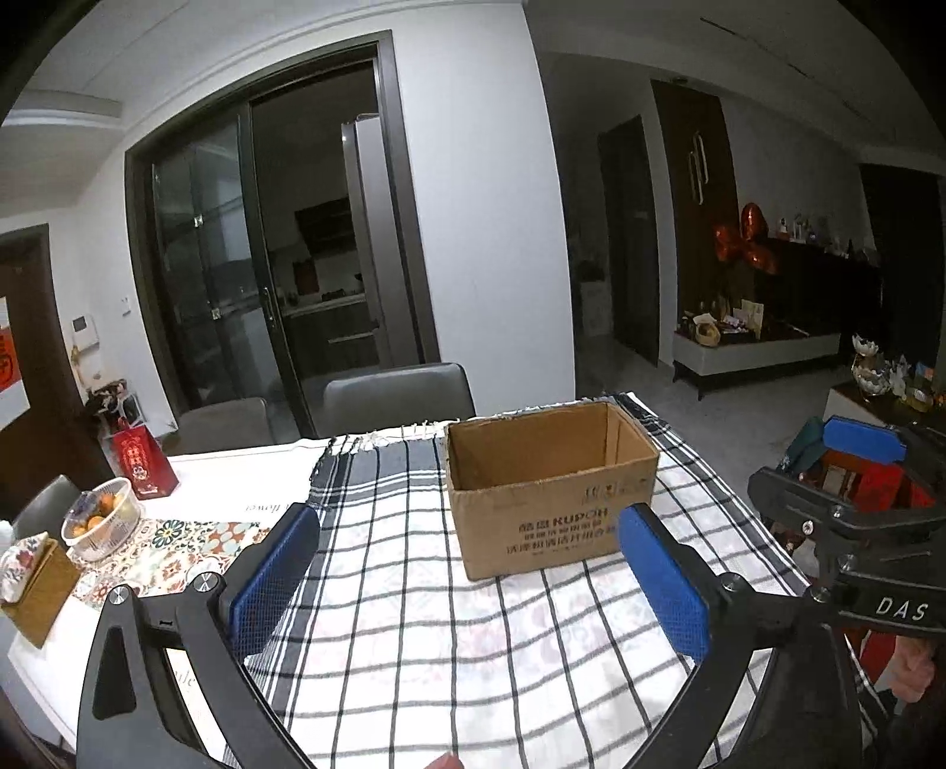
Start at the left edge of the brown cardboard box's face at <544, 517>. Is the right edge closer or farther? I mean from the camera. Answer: farther
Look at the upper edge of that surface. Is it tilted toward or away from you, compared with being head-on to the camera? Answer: toward
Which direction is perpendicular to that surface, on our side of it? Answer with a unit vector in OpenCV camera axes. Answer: [0.07, 0.40, -0.91]
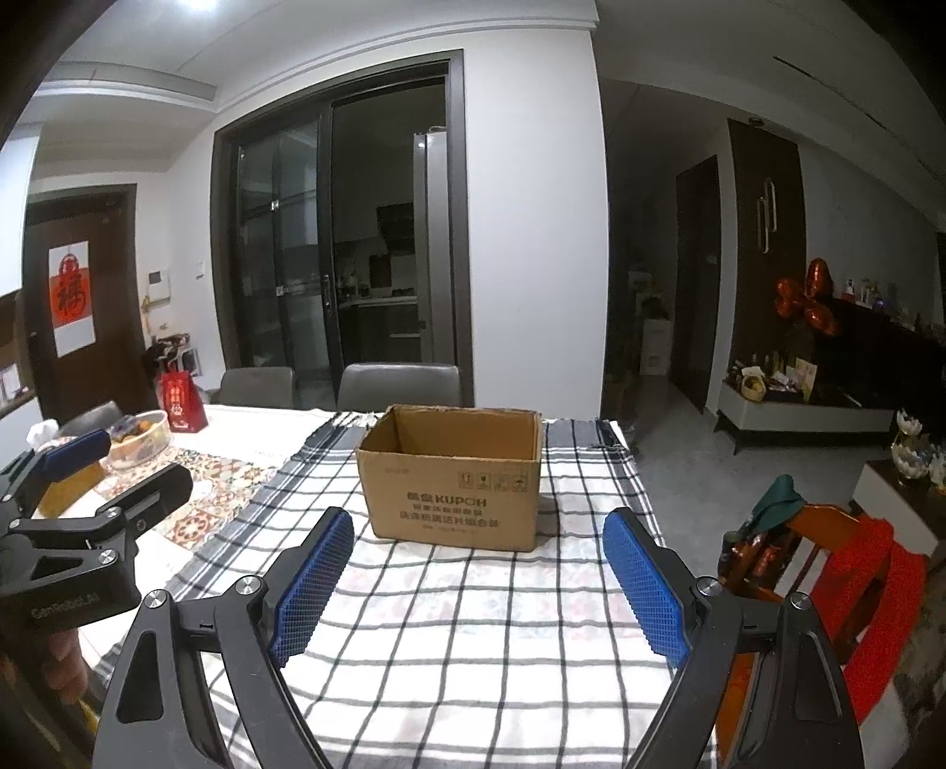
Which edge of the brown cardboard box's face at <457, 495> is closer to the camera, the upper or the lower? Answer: upper
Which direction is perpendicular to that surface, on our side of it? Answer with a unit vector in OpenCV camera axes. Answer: [-0.17, 0.36, -0.92]
